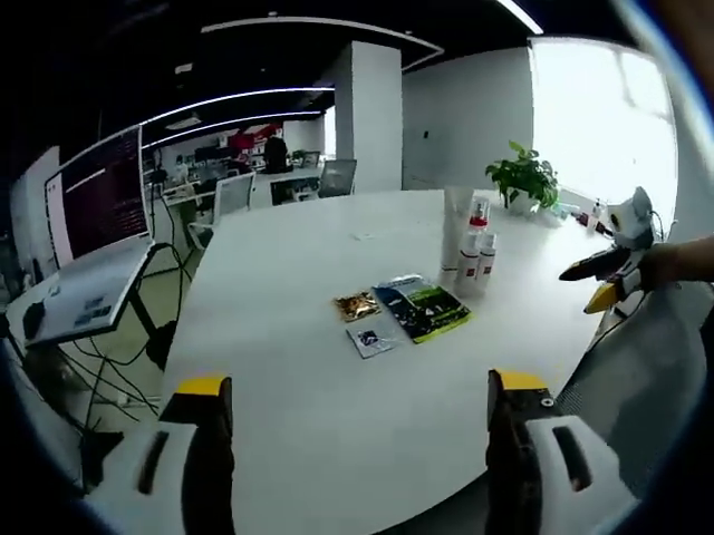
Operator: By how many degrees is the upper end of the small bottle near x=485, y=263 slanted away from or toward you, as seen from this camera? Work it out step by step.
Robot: Ends: upper x=490, y=232; lower x=479, y=293
Axis, lower to upper (right, down, forward): (-0.04, -0.91, -0.41)
Result: Toward me by 21 degrees.
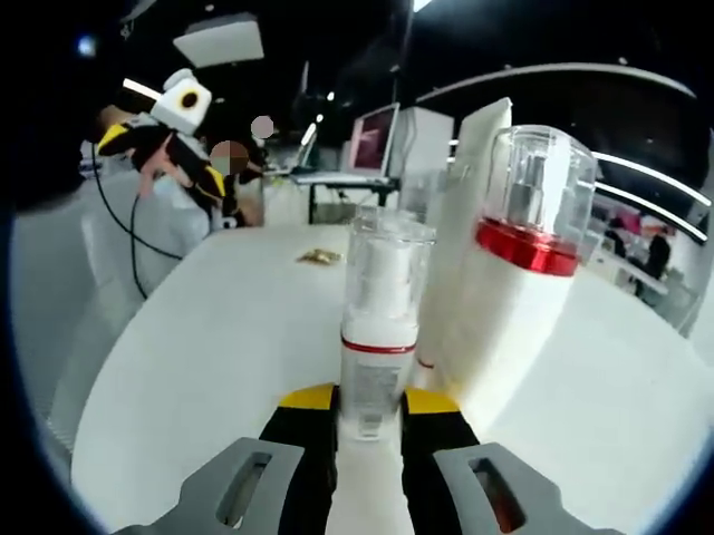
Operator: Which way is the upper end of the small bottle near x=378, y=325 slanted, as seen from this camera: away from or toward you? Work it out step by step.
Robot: Ends: upper x=391, y=209; lower x=363, y=439
Axis, lower to upper (right, down, forward): (0.08, -0.97, -0.23)
Result: Toward me.
